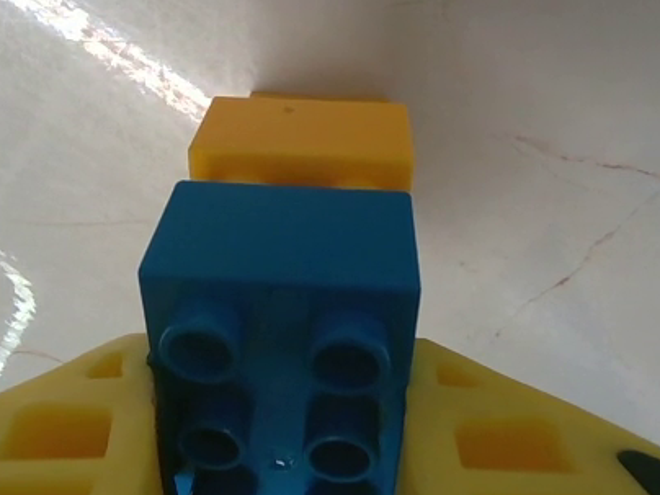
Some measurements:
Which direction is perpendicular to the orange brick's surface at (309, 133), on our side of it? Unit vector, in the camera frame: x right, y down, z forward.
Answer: (0.09, -0.77, -0.63)
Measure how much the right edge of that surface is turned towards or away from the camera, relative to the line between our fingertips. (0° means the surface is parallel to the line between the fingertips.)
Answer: Away from the camera by 2 degrees.
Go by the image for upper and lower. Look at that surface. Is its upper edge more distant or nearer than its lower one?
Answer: More distant.
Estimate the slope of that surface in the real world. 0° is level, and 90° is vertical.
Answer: 89 degrees.
